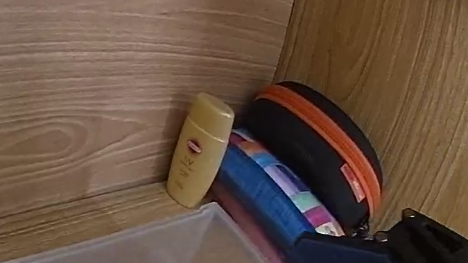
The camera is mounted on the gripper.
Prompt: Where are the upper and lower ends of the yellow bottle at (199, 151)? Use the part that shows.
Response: (216, 97) and (180, 204)

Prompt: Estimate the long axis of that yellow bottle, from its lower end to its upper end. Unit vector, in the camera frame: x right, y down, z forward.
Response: (0.37, -0.86, -0.35)

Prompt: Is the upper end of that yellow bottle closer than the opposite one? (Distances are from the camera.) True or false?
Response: true

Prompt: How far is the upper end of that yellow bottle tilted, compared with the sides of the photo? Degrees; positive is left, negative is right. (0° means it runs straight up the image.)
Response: -19

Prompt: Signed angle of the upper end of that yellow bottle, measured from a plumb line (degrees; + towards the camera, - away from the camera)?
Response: 0

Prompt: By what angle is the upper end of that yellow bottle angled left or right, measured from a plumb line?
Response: left by 1 deg

